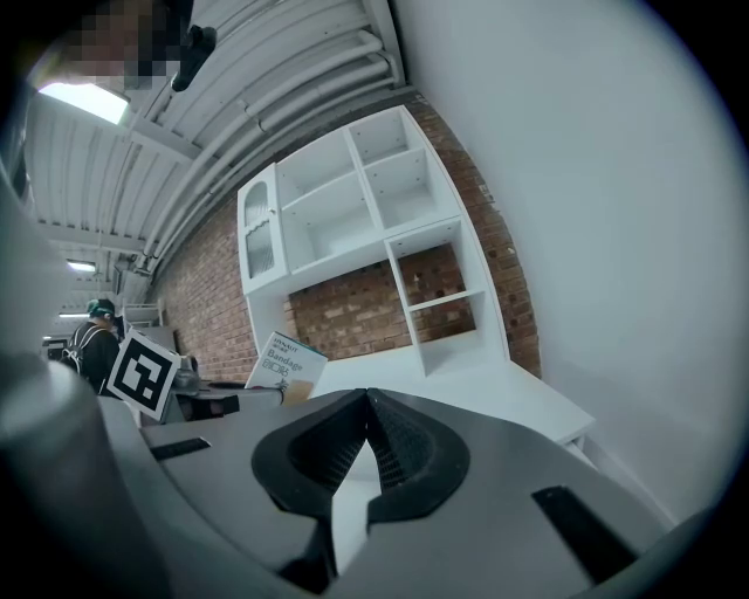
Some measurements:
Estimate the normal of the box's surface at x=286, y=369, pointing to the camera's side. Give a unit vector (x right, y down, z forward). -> (0.55, -0.19, -0.82)
